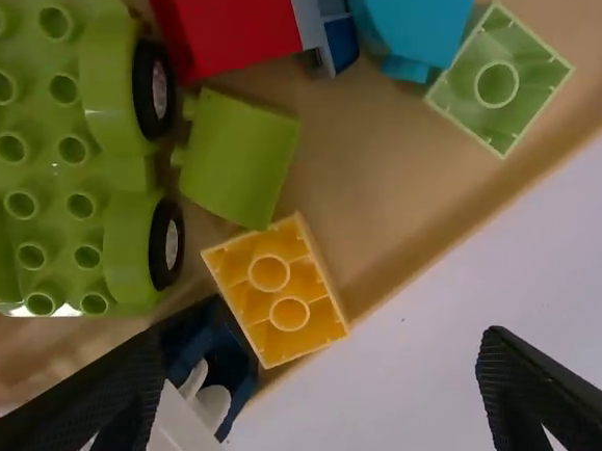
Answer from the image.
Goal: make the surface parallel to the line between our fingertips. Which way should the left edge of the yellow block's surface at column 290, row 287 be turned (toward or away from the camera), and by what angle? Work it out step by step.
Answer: Normal (right, down, forward): [-0.04, 0.32, -0.95]
Line between the fingertips: [1.00, 0.00, -0.05]
Result: 0°
